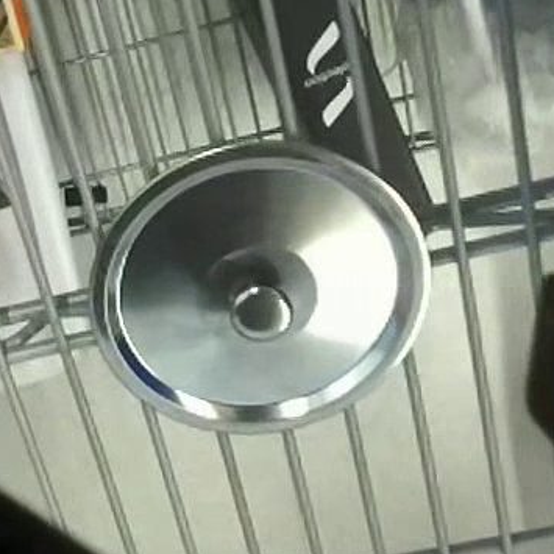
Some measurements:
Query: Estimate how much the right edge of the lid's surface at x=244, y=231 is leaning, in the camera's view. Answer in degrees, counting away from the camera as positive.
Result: 7
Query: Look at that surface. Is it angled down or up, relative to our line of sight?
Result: down
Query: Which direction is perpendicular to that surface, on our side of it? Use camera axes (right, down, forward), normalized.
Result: [0.14, 0.48, -0.87]
